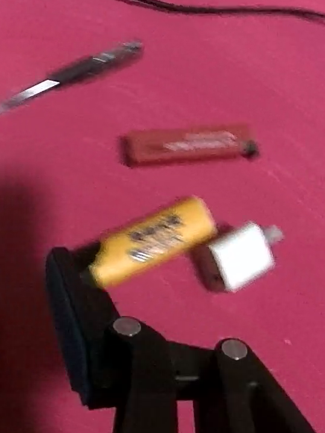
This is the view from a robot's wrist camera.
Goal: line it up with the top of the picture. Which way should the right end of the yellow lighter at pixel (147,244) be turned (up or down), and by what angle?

Turn it down by 27 degrees

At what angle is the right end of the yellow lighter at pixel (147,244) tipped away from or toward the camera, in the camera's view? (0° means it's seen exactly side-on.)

Away by 14 degrees

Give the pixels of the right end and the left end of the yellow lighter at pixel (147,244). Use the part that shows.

(209,210) and (83,275)

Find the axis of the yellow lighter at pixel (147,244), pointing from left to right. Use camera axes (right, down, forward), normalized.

(0.85, -0.42, 0.30)

